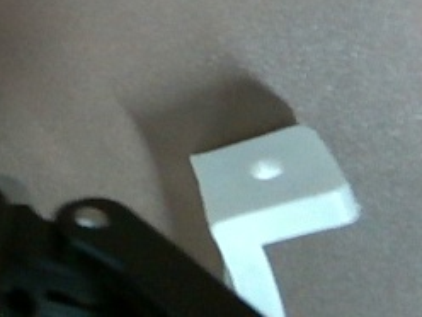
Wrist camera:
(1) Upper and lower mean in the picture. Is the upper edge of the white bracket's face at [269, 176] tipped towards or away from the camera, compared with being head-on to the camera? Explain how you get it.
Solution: Normal (right, down, forward): [-0.29, -0.80, -0.53]
Result: Away from the camera
